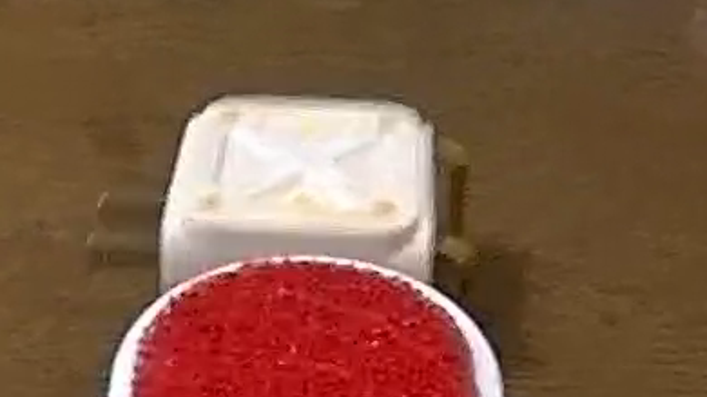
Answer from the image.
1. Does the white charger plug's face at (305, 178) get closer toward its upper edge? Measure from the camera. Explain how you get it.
Normal (right, down, forward): x=0.02, y=-0.83, z=-0.56
Result: No
